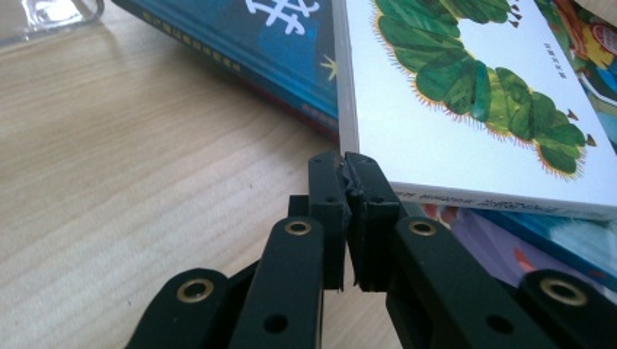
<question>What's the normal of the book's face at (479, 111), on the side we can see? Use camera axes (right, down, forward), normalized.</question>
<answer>[0.23, -0.40, -0.89]</answer>
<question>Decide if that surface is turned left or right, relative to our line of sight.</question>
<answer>Right.</answer>
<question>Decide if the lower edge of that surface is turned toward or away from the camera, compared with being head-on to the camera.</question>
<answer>Toward.</answer>
